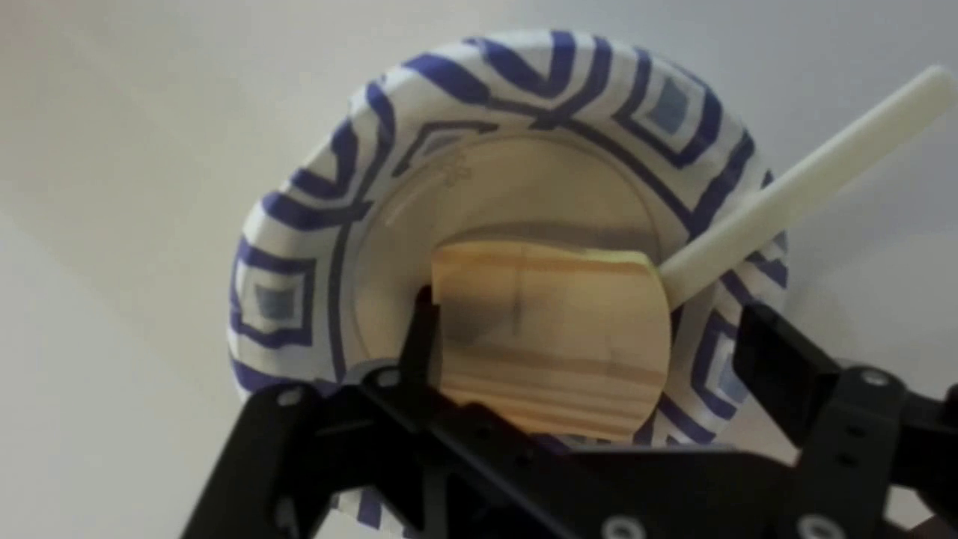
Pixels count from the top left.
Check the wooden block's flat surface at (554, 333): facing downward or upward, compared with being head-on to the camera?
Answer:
Down
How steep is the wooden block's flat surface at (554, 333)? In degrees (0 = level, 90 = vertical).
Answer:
5 degrees
